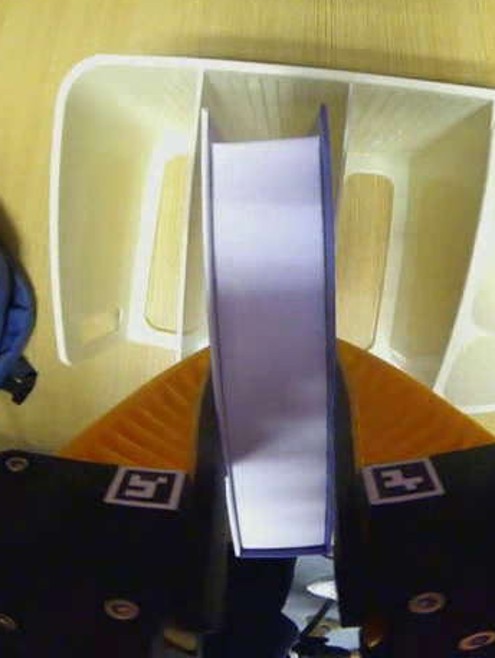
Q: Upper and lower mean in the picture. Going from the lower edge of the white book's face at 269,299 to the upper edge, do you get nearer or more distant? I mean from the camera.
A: nearer
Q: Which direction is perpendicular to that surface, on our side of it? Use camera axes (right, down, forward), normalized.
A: [-0.03, 0.28, -0.96]
